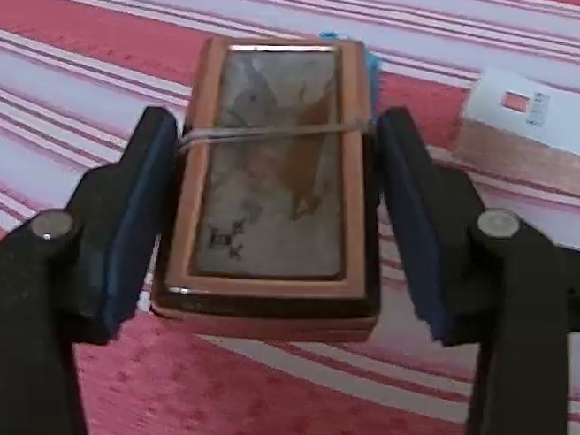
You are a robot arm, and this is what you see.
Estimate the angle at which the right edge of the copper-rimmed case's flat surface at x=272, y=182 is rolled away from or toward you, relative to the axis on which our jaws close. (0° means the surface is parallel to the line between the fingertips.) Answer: toward me by 2°
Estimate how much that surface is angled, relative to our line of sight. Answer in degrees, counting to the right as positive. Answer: -2
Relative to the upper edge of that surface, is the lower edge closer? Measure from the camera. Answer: yes
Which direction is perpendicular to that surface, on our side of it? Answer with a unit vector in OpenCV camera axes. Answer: x=-0.01, y=-0.47, z=-0.88
